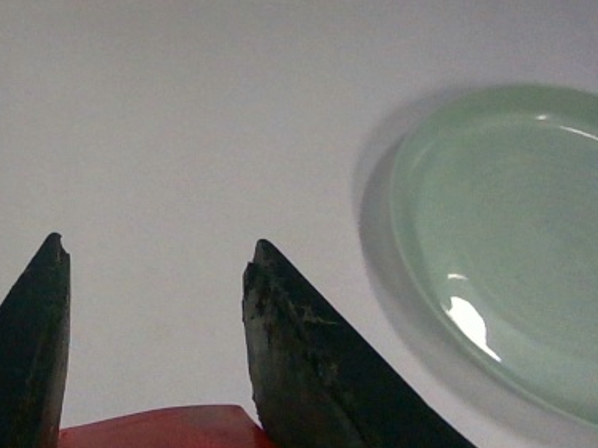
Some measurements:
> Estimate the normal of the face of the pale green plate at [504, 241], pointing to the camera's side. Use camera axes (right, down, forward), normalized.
(0.19, -0.44, -0.88)
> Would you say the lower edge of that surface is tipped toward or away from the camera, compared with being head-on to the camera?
toward the camera
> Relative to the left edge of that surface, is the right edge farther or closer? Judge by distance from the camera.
farther
